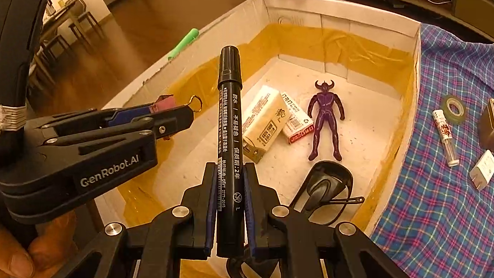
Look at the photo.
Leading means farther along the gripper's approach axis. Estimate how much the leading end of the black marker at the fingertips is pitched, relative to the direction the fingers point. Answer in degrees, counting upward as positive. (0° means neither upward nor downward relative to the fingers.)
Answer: 47
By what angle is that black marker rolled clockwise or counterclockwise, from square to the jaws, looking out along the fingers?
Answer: 0 degrees
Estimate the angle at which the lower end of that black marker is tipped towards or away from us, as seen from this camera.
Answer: towards us by 23 degrees
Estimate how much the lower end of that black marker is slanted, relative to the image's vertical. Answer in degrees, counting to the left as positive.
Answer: 0
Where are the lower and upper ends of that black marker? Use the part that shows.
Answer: (230, 258) and (230, 45)
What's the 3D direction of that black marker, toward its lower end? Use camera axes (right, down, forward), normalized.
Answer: [0.03, 0.93, -0.37]
